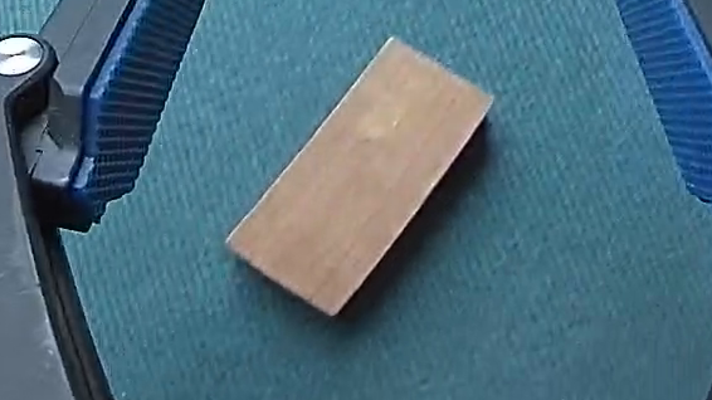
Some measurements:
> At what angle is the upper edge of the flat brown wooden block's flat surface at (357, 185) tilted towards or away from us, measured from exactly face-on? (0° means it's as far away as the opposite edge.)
away from us by 5°
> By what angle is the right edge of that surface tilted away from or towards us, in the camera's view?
0°
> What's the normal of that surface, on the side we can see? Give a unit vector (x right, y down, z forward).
x=0.00, y=-0.07, z=-1.00
